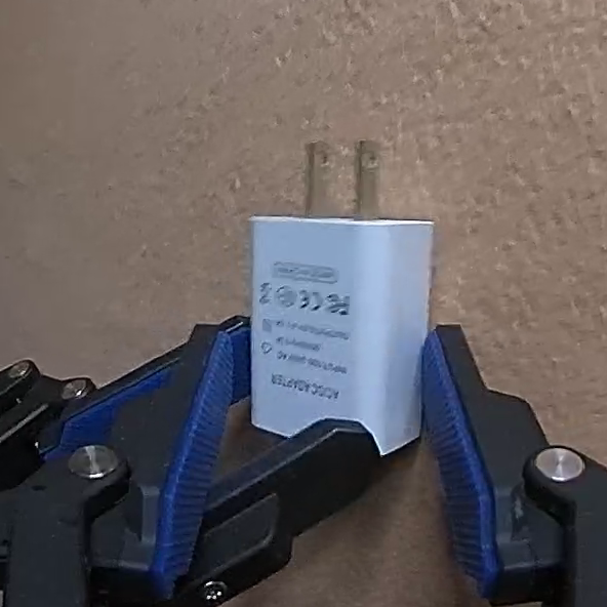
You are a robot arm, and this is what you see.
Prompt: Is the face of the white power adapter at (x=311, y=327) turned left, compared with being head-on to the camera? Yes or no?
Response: yes

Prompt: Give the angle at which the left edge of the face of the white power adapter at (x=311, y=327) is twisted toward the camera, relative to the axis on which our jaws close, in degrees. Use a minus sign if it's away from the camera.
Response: -37

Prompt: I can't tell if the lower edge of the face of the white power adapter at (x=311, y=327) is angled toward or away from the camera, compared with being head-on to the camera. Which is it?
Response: away from the camera

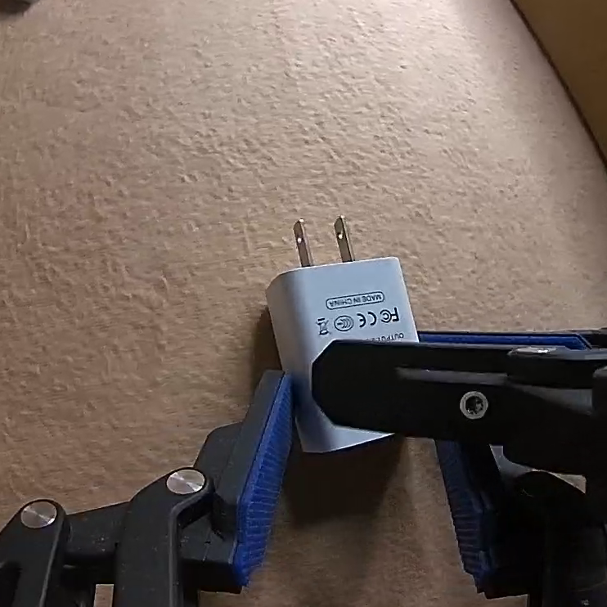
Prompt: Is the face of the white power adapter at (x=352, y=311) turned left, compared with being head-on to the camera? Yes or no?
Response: no

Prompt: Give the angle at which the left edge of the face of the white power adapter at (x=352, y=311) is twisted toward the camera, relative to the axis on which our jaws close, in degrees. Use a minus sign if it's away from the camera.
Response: 20

